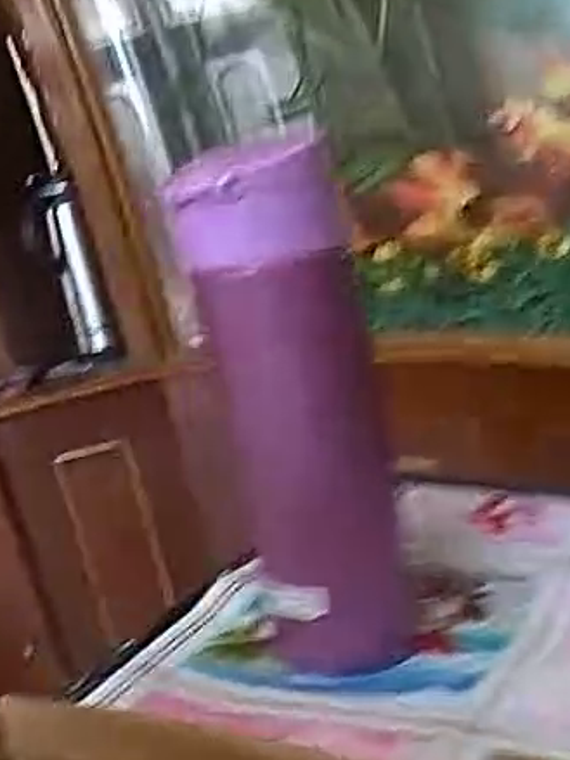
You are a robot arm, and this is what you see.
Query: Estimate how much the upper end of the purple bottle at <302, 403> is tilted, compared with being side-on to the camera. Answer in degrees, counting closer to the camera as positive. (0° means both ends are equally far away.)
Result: 12
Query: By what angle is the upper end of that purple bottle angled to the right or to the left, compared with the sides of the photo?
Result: left by 11 deg
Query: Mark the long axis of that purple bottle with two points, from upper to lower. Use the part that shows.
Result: <241, 142> and <348, 673>
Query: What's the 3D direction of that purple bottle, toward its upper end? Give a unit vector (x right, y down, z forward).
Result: (-0.16, -0.97, -0.17)
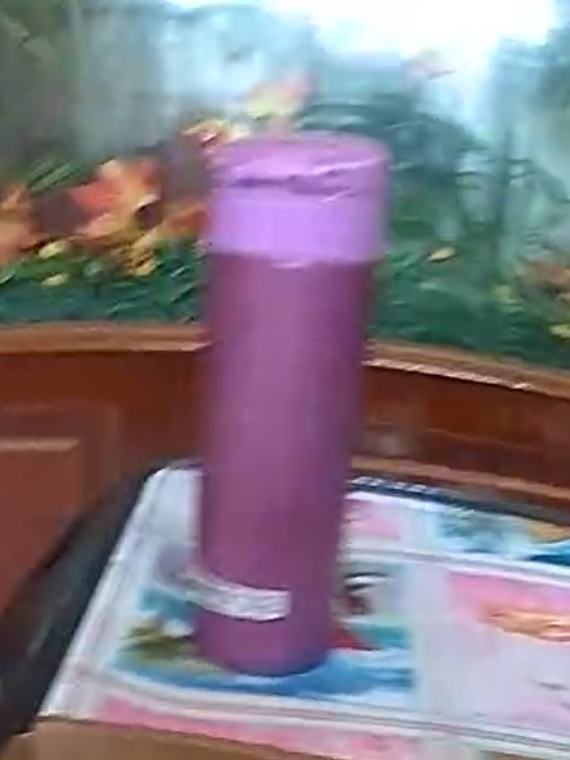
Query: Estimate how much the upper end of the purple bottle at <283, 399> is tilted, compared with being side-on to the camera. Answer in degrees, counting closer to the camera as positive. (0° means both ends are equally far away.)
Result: 15
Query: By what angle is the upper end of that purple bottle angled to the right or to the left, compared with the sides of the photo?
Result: right by 6 deg
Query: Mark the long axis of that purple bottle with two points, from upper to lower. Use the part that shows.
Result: <311, 132> and <256, 673>
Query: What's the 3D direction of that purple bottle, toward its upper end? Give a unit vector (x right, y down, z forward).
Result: (0.10, -0.97, -0.21)
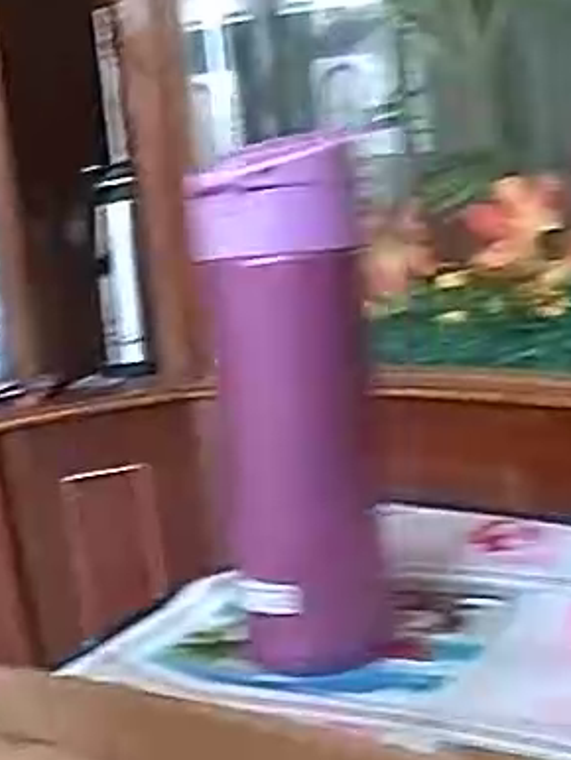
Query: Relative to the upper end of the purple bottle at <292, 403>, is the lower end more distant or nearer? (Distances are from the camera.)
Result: more distant
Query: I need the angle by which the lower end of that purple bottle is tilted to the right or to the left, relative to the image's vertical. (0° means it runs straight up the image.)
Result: right by 6 deg
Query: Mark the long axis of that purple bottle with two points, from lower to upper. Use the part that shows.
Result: <319, 673> and <264, 138>
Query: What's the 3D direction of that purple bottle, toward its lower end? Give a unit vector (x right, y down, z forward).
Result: (0.10, 0.99, 0.14)
